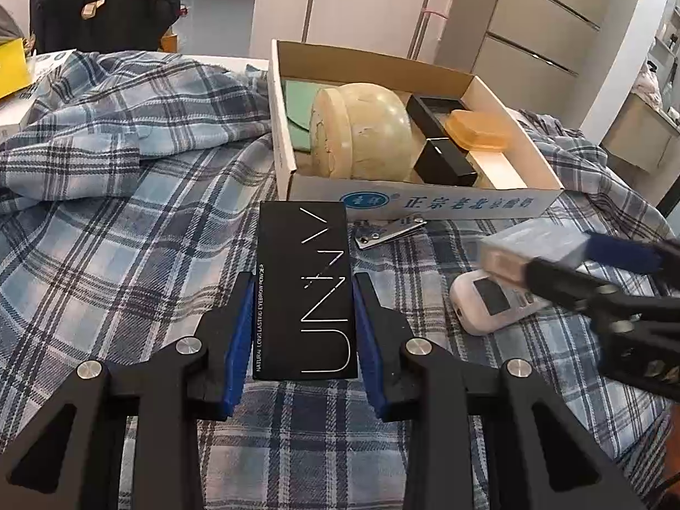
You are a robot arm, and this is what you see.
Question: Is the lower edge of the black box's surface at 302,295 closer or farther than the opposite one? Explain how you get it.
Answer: Normal (right, down, forward): (0.15, -0.39, -0.91)
Result: closer

